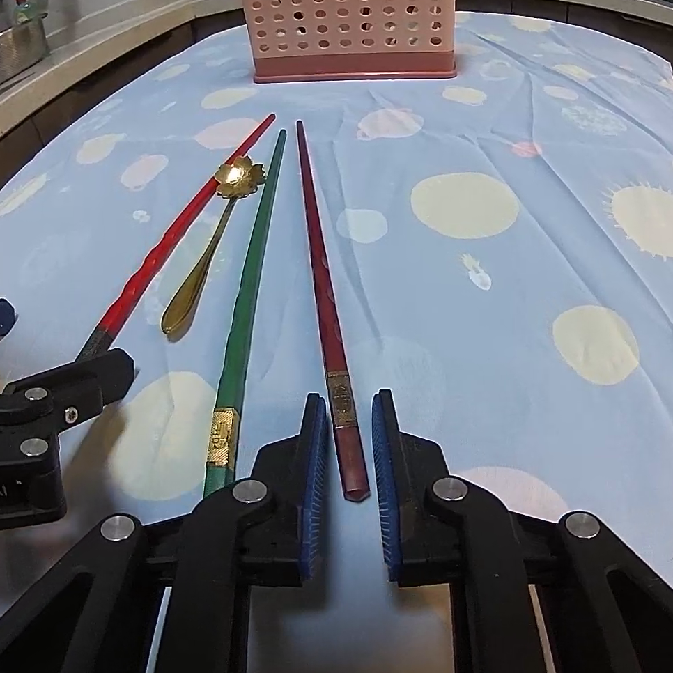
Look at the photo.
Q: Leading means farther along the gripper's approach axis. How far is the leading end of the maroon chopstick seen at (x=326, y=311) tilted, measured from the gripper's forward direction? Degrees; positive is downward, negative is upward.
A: -31
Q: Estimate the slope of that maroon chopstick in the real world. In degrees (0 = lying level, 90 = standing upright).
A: 1°.
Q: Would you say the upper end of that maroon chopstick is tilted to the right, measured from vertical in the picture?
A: Nope.
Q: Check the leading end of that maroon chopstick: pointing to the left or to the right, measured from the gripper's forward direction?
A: Left.
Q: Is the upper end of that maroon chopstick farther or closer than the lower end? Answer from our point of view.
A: Farther.
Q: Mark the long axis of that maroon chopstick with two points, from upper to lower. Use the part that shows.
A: (x=299, y=120) and (x=357, y=502)
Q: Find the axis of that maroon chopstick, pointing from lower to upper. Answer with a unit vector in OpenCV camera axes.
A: [-0.13, -0.77, 0.63]
